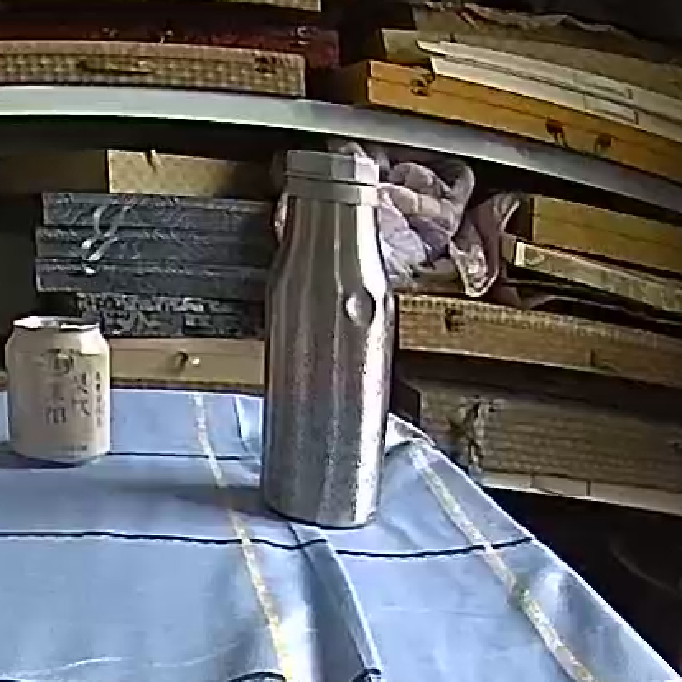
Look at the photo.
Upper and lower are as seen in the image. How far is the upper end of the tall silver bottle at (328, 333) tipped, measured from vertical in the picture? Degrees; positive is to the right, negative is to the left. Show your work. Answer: Ends: upper (330, 142); lower (315, 524)
Result: 2
